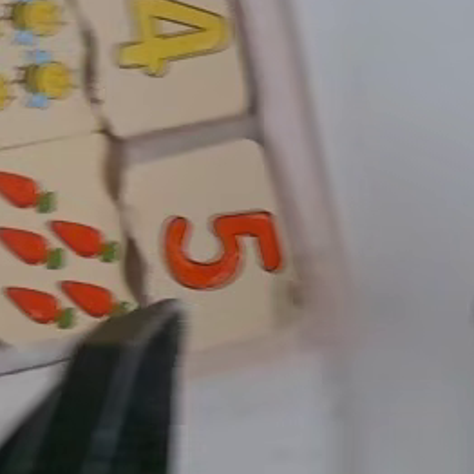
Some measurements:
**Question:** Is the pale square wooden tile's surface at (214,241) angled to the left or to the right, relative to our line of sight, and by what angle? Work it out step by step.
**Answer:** Normal (right, down, forward): x=0.05, y=0.01, z=-1.00
Result: Right by 1°

